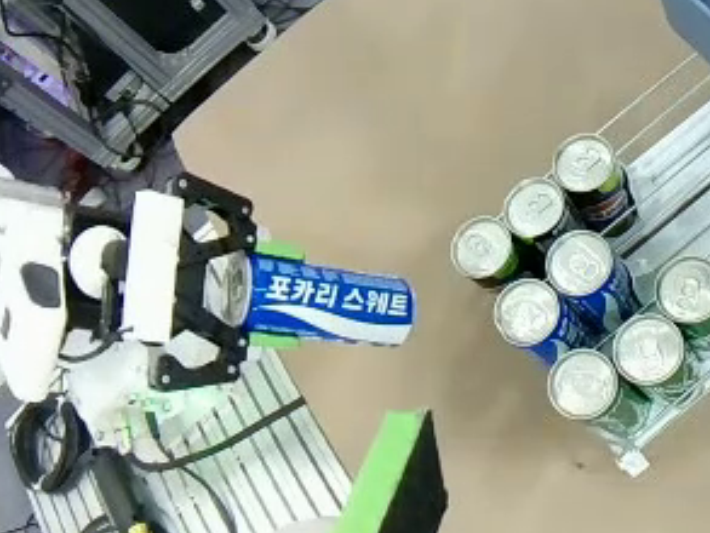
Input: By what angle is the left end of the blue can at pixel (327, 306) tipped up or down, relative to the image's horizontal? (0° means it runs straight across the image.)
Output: 9° up
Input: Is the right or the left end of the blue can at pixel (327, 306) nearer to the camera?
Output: the left end
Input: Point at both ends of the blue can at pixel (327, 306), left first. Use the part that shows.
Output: (243, 291) and (411, 319)
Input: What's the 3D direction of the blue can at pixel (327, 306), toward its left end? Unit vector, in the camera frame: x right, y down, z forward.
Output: [-0.88, -0.16, -0.45]
